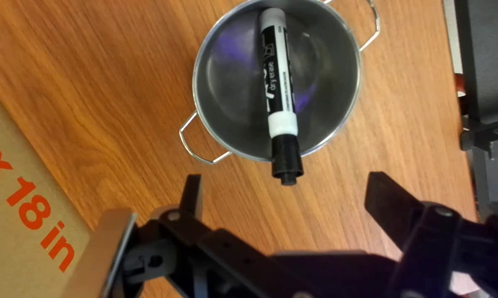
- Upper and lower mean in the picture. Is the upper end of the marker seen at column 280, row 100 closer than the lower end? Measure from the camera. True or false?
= false
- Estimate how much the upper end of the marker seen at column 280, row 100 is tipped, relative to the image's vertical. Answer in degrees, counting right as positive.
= -6
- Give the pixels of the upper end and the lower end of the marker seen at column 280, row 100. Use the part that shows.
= column 269, row 8 and column 289, row 185
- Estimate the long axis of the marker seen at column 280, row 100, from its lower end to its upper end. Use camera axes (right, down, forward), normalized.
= (-0.07, -0.95, 0.32)
